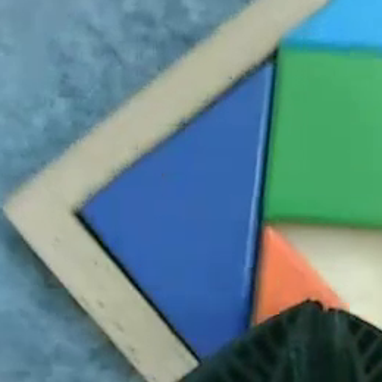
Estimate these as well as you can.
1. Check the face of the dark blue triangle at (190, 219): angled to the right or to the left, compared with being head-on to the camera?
left
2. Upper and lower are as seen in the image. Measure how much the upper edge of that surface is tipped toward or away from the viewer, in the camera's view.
2 degrees away
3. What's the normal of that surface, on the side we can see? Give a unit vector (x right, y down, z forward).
(-0.17, -0.08, -0.98)
